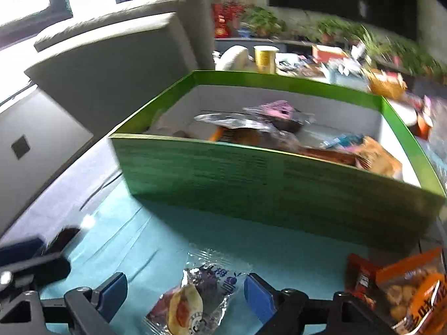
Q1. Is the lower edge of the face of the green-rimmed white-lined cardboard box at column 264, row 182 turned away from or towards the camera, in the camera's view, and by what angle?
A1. Away from the camera by 39°.

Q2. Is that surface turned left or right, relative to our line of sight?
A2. Left.

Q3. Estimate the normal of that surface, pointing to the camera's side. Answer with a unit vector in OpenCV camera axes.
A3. x=-0.28, y=0.58, z=-0.77

